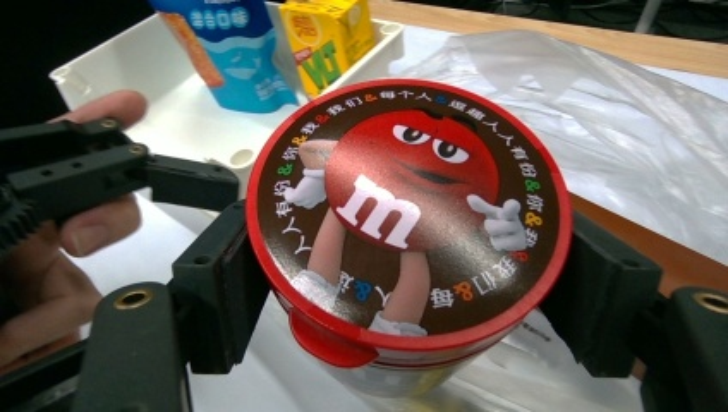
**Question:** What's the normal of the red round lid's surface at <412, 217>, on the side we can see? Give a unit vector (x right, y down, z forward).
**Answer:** (0.00, -0.50, -0.87)

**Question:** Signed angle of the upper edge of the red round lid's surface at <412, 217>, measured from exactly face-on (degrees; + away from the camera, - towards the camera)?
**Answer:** 29

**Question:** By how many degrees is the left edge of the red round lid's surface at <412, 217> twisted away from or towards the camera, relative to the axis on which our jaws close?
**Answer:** 0 degrees

